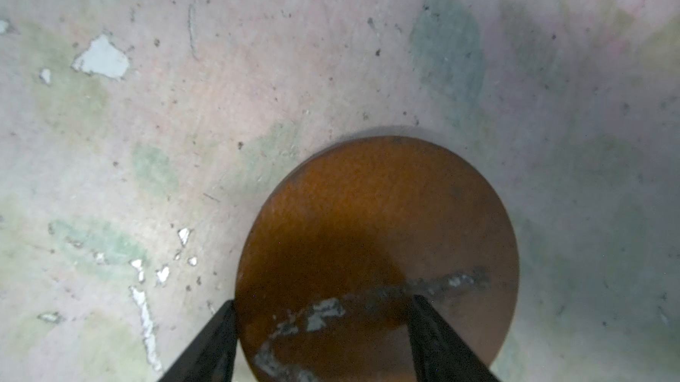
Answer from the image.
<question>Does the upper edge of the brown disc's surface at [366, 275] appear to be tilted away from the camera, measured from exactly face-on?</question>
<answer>no</answer>
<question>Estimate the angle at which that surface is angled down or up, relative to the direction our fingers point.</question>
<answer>20 degrees up</answer>
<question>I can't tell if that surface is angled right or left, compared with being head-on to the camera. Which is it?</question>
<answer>right</answer>
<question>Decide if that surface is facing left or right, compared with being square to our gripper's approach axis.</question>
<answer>right</answer>
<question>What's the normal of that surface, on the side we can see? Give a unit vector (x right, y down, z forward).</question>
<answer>[0.21, 0.21, -0.95]</answer>
